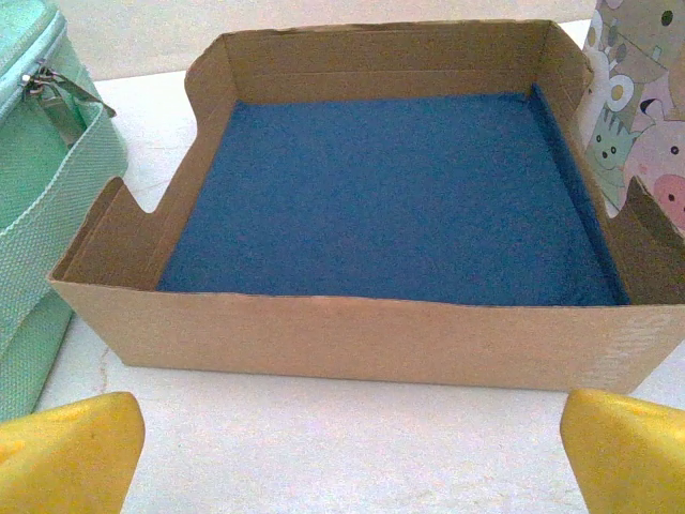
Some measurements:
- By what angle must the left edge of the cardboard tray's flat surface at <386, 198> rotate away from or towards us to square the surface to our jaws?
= Turn it 4 degrees towards us.
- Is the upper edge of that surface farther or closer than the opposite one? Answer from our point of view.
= Farther.
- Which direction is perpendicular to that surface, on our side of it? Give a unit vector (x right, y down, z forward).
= [-0.09, -0.65, -0.76]
